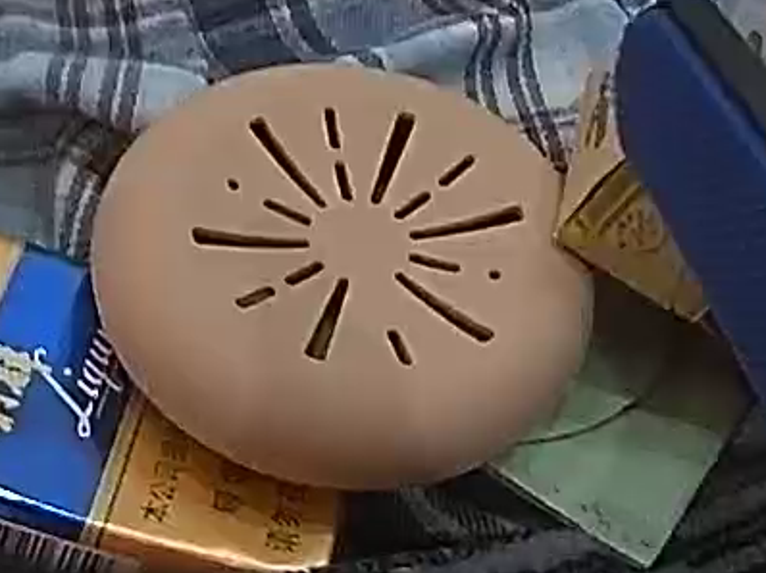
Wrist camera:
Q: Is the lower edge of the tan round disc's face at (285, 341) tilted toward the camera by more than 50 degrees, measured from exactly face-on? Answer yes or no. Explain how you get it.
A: Normal (right, down, forward): [0.28, -0.57, -0.78]
Result: no
